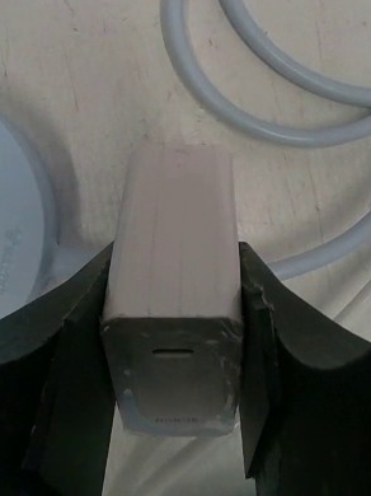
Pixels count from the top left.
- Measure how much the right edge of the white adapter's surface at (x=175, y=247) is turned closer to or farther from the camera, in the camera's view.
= Closer to the camera by 4°
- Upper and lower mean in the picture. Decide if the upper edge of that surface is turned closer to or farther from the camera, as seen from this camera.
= Farther from the camera
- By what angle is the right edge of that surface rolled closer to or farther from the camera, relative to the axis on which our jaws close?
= Closer to the camera by 1°
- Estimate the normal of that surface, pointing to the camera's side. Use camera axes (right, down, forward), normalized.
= x=-0.04, y=-0.64, z=-0.77
